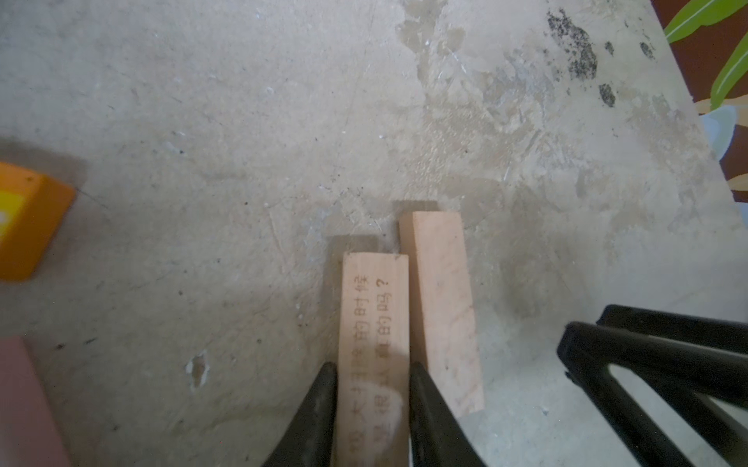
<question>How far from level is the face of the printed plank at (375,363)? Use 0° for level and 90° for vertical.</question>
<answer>15°</answer>
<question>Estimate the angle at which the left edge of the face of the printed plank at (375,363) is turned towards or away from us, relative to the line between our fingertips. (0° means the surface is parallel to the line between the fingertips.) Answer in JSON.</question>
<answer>{"direction": "towards", "degrees": 5}</answer>
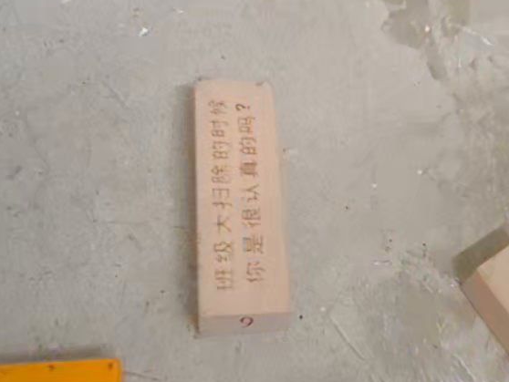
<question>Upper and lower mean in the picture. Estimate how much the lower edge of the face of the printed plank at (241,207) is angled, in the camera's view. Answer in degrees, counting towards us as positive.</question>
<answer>30</answer>
